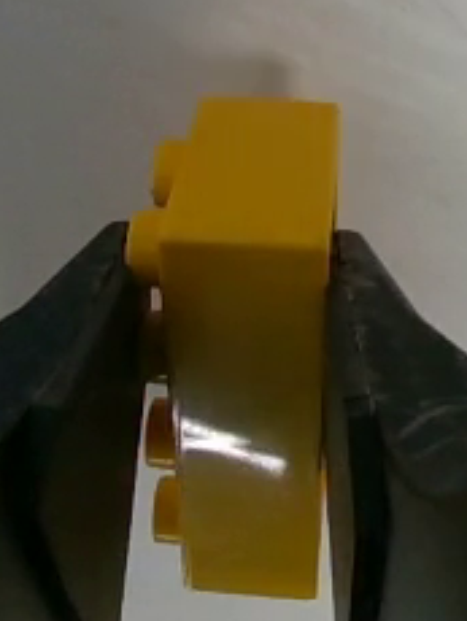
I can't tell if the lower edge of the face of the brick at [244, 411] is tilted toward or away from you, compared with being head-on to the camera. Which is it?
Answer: Away from me
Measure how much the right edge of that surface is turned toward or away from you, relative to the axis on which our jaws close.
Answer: 1° toward me
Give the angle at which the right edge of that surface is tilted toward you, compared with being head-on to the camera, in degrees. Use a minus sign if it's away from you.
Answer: 4
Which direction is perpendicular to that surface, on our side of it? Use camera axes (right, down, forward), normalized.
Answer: (-0.05, 0.63, -0.78)
